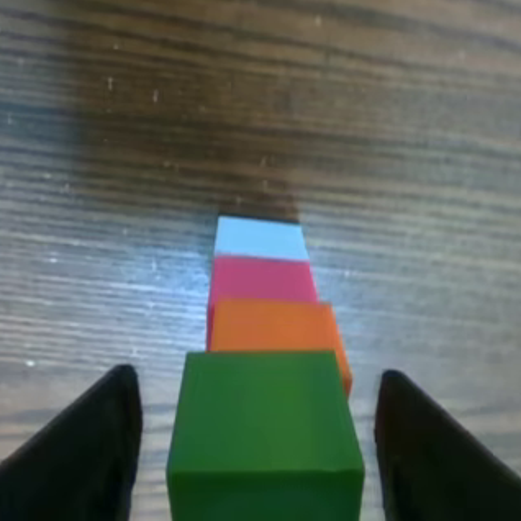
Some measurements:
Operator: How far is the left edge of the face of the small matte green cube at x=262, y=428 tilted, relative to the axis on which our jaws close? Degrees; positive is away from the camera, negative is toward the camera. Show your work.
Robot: Normal (right, down, forward): x=0.03, y=-0.89, z=-0.46
Line between the fingertips: x=1.00, y=0.00, z=-0.07
Result: -4
